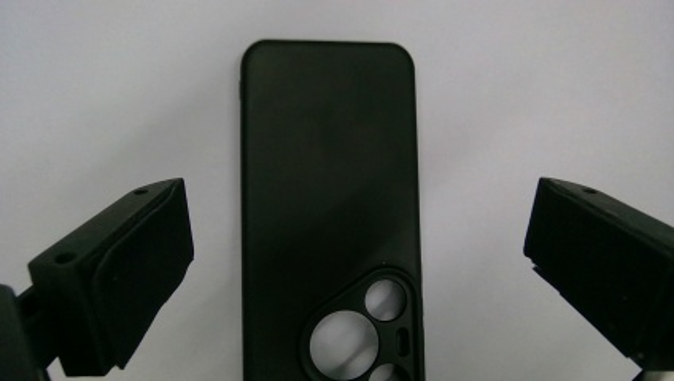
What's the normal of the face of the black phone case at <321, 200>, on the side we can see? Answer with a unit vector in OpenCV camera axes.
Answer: (0.13, -0.07, -0.99)
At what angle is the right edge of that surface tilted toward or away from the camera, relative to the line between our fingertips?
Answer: 7° away
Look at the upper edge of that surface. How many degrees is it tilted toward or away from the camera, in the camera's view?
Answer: 2° away
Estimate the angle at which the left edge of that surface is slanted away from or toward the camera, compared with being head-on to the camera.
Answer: 5° toward
